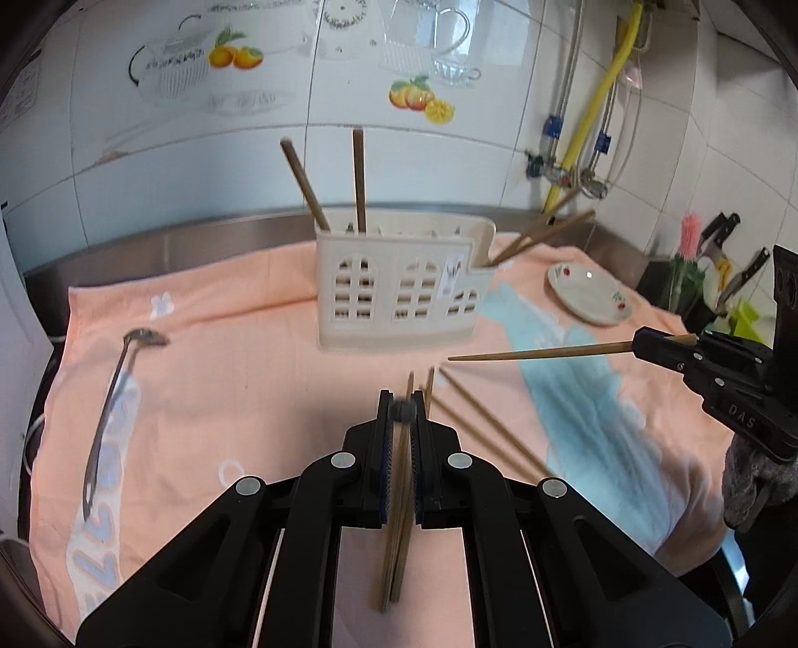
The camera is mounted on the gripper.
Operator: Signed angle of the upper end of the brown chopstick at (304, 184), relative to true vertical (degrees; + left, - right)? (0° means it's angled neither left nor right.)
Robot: 23
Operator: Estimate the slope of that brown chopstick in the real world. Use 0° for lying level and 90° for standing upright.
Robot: 63°
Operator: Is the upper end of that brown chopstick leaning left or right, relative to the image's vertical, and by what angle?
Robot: left by 25°
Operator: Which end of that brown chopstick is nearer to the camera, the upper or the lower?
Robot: upper
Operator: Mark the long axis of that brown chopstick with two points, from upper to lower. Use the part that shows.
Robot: (282, 137) and (326, 231)
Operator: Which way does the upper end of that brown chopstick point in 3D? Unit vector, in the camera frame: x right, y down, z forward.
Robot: (-0.18, -0.49, -0.85)
